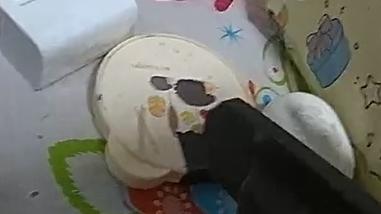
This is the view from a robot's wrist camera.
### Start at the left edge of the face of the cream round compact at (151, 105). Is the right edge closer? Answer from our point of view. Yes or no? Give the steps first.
Normal (right, down, forward): [0.34, -0.58, -0.74]
Result: no

